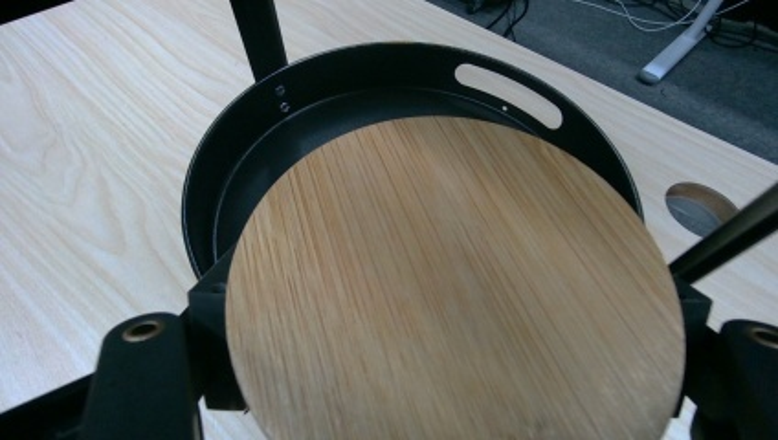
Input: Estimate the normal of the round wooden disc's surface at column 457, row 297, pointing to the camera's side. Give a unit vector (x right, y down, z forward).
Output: [0.01, -0.52, -0.86]
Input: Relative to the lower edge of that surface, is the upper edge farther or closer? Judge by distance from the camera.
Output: Farther.
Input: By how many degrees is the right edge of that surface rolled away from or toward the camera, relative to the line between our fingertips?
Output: 0°.
